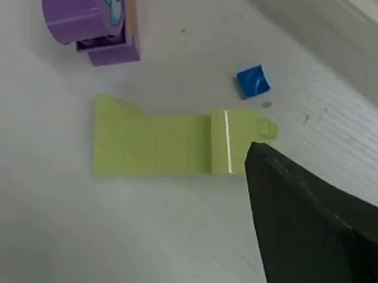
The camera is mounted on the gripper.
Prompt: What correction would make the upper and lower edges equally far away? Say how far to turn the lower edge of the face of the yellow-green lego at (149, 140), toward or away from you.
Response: turn it away from me by 6 degrees

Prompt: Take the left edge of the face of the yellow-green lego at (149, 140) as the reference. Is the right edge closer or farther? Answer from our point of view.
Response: closer

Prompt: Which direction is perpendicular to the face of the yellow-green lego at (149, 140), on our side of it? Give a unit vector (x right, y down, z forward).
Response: x=-0.33, y=-0.09, z=-0.94

